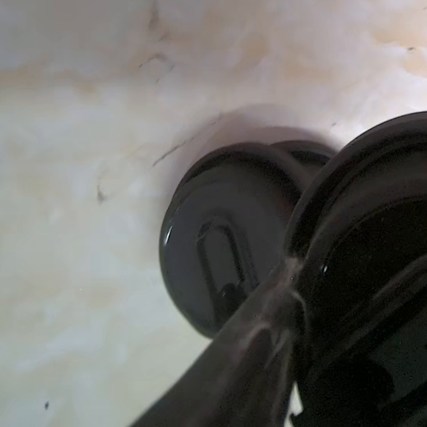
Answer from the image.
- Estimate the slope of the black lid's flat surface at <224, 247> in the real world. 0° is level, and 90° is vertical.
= 31°
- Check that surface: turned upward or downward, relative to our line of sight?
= Downward
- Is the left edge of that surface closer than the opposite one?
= No
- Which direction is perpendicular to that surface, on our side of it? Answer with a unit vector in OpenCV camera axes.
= [-0.63, 0.29, -0.72]
